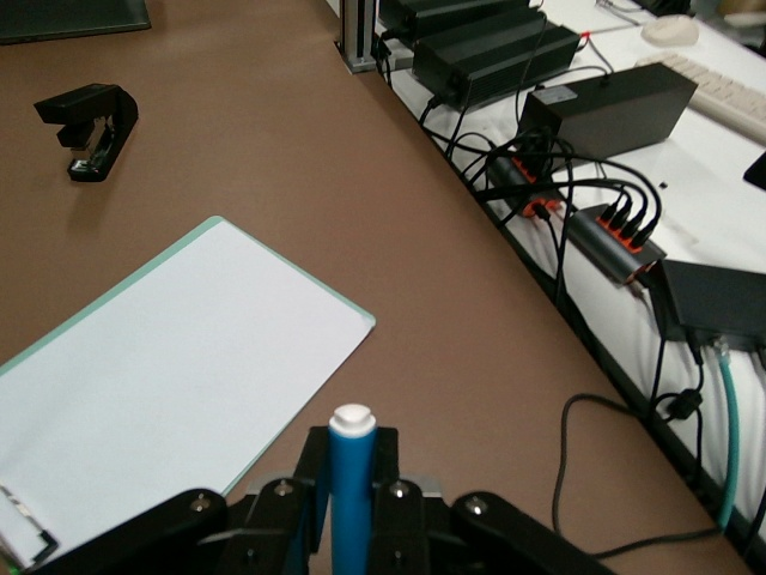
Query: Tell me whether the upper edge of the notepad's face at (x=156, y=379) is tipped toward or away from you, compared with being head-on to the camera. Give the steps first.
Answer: Normal (right, down, forward): x=0.07, y=-0.60, z=-0.80
Result: Away
